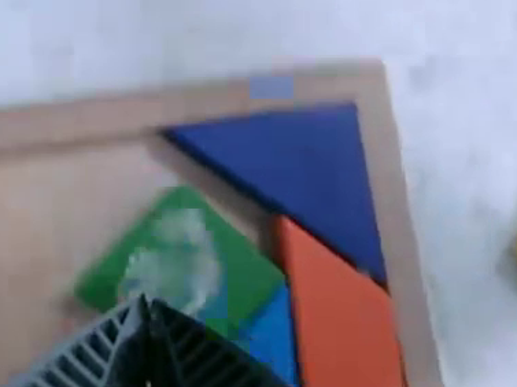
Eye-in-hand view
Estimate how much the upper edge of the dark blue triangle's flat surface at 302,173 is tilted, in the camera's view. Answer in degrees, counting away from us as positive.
5
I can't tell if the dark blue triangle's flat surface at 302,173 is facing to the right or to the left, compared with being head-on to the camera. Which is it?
to the right
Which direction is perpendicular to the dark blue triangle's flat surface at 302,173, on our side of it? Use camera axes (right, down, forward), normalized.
x=0.29, y=-0.05, z=-0.95
